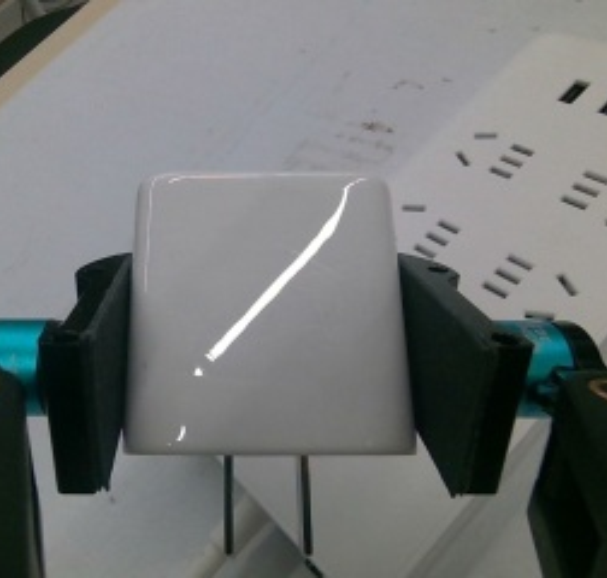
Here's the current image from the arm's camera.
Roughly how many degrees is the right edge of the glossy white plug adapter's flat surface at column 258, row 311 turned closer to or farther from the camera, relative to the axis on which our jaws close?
closer by 3 degrees
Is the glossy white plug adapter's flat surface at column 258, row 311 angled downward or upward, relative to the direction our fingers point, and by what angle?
up by 35 degrees
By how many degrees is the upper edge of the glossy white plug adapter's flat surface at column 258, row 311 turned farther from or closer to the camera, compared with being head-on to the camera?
farther by 15 degrees
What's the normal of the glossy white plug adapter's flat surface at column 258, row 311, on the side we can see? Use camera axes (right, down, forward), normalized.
[0.11, -0.30, -0.95]
